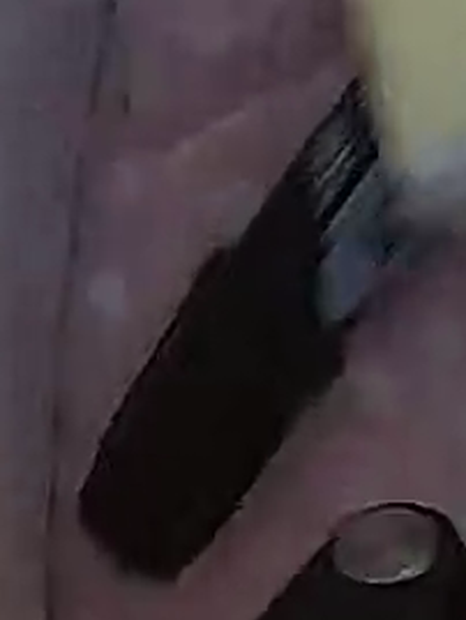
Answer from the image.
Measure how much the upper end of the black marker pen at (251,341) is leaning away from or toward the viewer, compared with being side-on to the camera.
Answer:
32 deg toward
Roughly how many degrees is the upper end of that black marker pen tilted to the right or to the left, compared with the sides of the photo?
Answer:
31 deg right
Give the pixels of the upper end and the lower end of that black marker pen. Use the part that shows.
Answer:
(396,115) and (122,571)
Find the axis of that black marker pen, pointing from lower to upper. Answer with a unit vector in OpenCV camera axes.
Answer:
[0.49, -0.71, -0.51]
